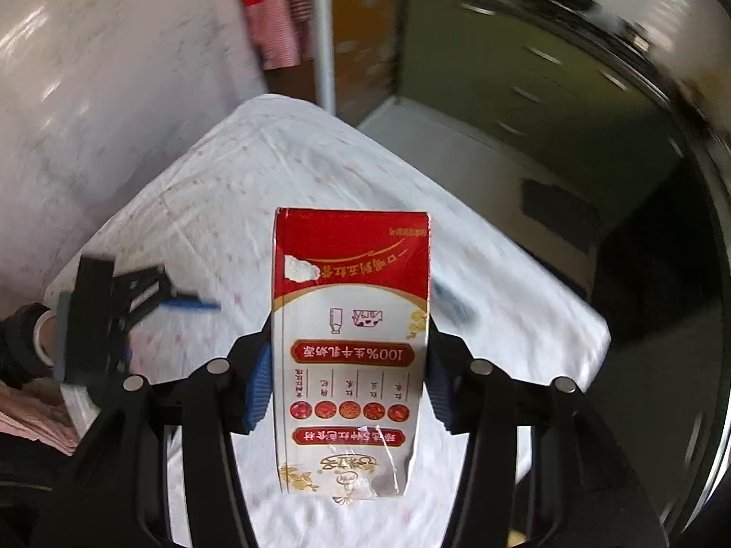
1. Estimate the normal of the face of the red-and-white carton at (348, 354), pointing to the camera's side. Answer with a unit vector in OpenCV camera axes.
(0.06, -0.03, -1.00)
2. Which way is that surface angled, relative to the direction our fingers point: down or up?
Up
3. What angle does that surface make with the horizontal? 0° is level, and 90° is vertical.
20 deg
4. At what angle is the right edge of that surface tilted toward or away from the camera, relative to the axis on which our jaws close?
0 deg
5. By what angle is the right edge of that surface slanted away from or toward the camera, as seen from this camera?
0 deg
